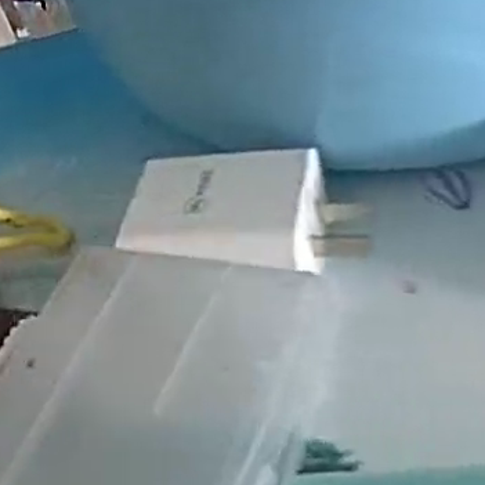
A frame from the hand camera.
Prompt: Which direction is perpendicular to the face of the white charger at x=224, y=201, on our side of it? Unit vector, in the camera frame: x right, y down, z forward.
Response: (-0.20, -0.72, -0.66)

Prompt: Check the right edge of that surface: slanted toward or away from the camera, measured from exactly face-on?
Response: Toward the camera

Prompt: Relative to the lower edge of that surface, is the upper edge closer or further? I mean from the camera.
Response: Further

